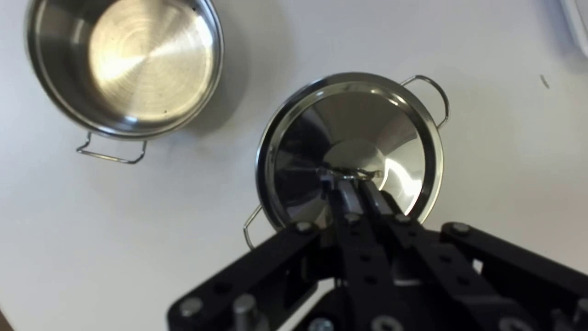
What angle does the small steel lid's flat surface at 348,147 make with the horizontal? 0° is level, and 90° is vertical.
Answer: 1°
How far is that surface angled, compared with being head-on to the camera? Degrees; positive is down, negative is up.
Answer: 8
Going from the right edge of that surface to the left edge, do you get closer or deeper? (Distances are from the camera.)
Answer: closer
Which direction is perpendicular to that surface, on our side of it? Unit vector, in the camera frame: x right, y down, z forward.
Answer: x=0.11, y=0.19, z=-0.97
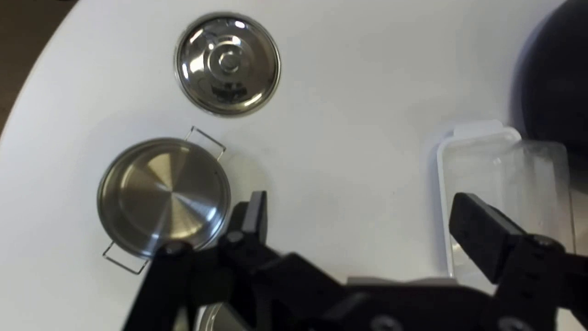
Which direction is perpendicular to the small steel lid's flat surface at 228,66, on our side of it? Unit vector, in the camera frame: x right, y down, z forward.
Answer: x=0.20, y=0.08, z=-0.98
